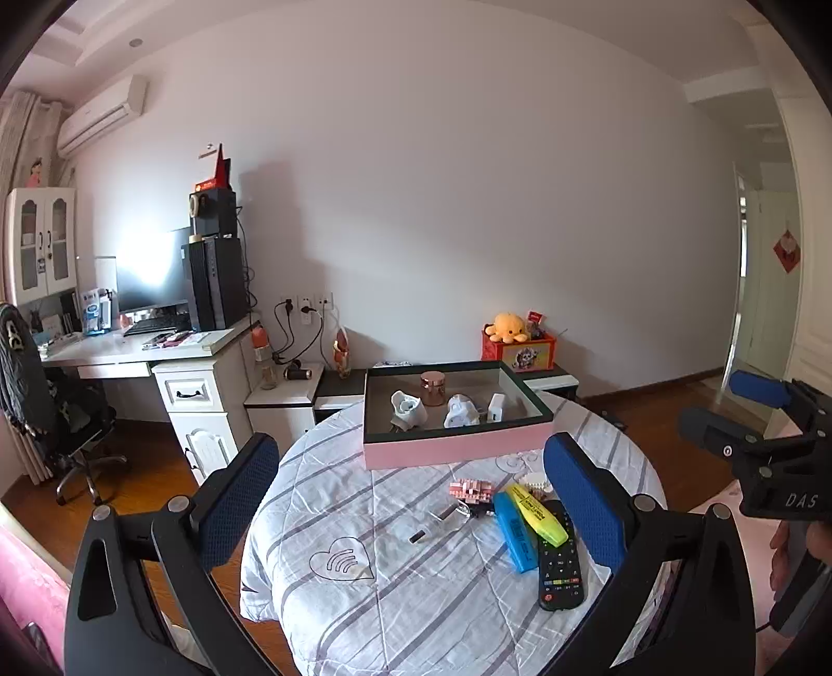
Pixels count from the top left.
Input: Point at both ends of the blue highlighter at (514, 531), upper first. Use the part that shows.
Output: (499, 492) and (528, 571)
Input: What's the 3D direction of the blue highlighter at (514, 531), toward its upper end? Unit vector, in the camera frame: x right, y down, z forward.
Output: (-0.14, -0.49, 0.86)
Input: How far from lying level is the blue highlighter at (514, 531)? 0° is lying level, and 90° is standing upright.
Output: 12 deg
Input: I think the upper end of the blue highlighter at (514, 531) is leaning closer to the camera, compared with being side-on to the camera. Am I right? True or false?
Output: False
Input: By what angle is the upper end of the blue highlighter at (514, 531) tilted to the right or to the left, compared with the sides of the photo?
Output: Left by 20 deg
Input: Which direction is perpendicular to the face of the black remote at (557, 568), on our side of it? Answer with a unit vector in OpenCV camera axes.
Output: (-0.06, -0.94, -0.32)
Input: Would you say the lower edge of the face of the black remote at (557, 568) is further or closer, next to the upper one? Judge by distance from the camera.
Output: Closer
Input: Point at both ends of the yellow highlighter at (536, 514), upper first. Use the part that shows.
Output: (510, 484) and (562, 544)
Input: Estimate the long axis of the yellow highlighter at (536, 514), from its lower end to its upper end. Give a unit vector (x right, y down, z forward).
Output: (-0.30, -0.27, 0.92)
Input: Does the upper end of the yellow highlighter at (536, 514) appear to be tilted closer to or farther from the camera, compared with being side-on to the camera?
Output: Farther
